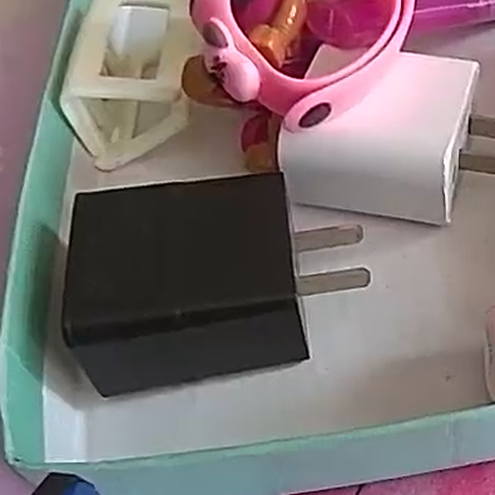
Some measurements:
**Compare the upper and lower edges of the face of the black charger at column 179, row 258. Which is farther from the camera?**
The upper edge.

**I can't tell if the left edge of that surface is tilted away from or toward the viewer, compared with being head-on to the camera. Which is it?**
Away from the viewer.

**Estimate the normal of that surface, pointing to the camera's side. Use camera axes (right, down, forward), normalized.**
(-0.12, -0.59, -0.80)

